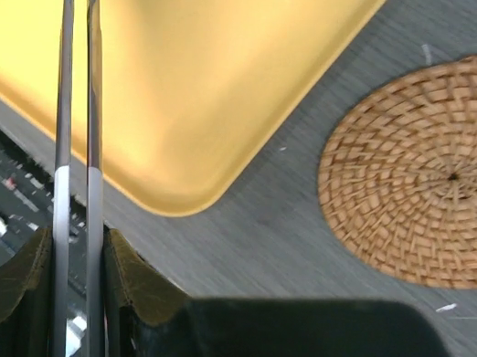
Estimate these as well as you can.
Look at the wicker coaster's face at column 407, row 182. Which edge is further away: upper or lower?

Lower

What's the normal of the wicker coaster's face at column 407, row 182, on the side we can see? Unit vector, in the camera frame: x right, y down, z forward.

[-0.10, 0.22, -0.97]

